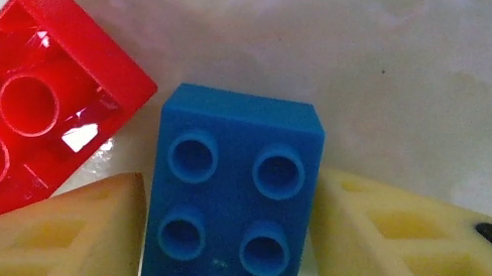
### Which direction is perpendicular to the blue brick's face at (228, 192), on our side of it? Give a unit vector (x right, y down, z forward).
x=0.03, y=0.32, z=-0.95

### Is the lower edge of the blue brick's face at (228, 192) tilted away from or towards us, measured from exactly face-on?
away

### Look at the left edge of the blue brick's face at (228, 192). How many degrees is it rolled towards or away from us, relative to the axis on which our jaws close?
away by 1 deg

